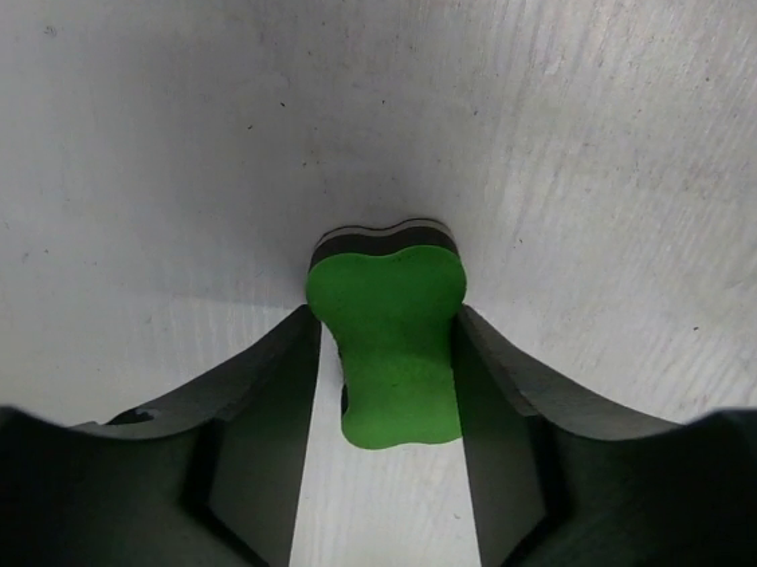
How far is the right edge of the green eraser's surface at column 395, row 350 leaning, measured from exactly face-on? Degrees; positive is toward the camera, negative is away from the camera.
-3
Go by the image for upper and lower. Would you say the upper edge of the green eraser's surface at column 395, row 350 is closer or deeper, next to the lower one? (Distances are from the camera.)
closer
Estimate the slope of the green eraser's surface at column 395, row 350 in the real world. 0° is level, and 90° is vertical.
7 degrees
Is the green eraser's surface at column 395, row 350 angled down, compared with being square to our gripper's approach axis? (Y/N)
N
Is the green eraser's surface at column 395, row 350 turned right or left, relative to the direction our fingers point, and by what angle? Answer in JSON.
{"direction": "right", "degrees": 3}
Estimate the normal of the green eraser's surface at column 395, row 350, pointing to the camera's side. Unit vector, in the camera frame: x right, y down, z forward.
x=0.02, y=0.48, z=-0.88
